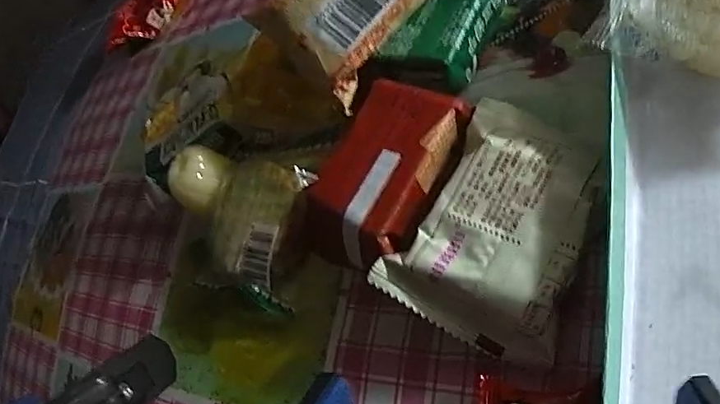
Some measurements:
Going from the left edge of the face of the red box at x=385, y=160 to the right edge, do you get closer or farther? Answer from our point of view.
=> closer
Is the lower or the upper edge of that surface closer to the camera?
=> lower
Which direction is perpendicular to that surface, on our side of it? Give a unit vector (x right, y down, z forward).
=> x=-0.41, y=-0.44, z=-0.80
